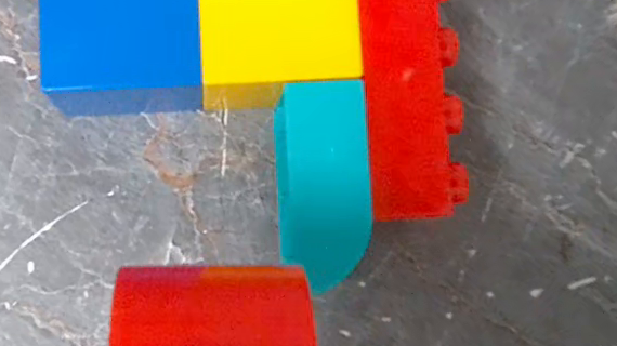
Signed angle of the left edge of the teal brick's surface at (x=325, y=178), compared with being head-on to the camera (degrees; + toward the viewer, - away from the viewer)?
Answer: 9
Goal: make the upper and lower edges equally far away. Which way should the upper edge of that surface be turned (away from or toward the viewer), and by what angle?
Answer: Turn it toward the viewer by 6 degrees
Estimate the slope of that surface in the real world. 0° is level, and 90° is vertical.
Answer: 1 degree
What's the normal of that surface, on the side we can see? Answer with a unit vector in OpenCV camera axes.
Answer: (0.14, -0.10, -0.99)
